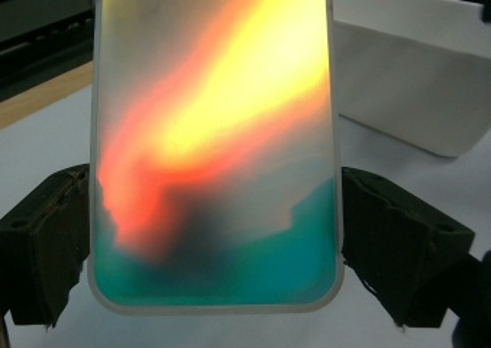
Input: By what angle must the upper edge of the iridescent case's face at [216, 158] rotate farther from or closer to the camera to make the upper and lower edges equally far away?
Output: turn it closer to the camera by 5°
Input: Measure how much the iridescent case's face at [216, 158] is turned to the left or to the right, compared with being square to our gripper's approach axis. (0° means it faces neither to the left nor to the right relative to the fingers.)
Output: left by 2°
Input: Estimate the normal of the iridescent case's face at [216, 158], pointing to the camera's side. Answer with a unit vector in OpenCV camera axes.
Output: [0.16, -0.04, -0.99]
